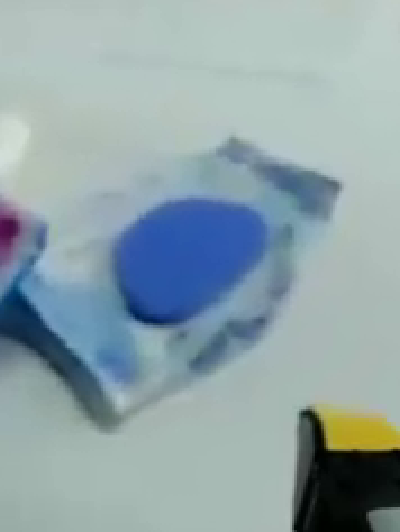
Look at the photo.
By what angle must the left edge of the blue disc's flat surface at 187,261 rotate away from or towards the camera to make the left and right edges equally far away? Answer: turn it 8° away from the camera
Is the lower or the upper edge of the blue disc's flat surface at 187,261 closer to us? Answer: lower
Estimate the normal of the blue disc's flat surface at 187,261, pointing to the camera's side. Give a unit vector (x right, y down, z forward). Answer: x=0.13, y=-0.64, z=-0.76
